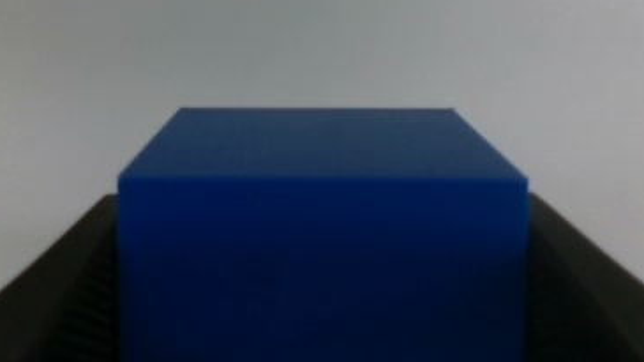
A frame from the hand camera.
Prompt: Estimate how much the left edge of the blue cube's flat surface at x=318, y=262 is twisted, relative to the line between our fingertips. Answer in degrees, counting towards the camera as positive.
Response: 3

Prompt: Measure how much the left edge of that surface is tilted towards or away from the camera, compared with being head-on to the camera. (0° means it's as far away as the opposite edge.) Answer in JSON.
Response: {"direction": "towards", "degrees": 5}

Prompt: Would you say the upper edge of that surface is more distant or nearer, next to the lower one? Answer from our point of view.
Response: Nearer.

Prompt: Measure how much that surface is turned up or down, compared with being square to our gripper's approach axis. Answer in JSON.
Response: {"direction": "up", "degrees": 15}

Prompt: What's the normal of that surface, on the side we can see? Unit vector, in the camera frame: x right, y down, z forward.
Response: (0.09, 0.25, -0.96)

